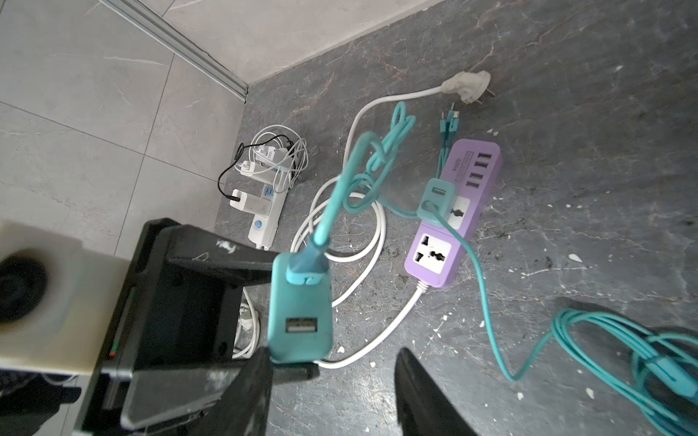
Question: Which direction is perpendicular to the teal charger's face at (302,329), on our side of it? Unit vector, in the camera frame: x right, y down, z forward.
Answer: [0.32, -0.18, -0.93]

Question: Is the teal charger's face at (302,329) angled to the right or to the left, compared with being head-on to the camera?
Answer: to the right

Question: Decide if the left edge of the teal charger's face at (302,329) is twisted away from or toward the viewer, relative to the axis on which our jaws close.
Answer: toward the viewer

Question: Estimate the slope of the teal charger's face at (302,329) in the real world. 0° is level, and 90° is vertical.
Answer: 53 degrees

